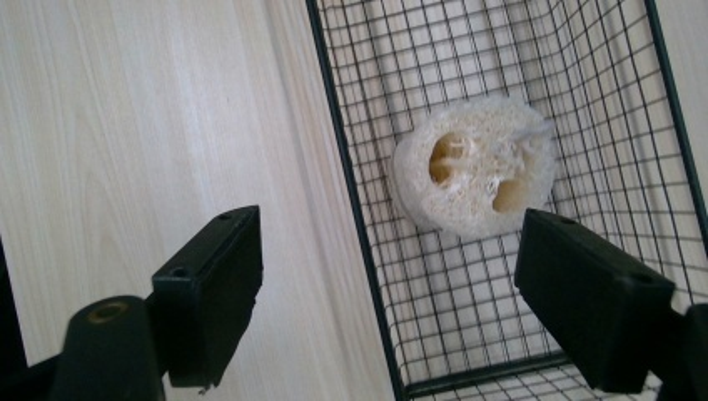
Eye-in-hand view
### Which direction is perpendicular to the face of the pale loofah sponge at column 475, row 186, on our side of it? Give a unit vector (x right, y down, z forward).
[-0.11, 0.13, -0.99]

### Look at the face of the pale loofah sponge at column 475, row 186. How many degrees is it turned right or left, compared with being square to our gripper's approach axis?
7 degrees left

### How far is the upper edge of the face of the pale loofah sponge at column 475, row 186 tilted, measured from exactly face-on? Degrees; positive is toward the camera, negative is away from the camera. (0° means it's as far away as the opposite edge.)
5

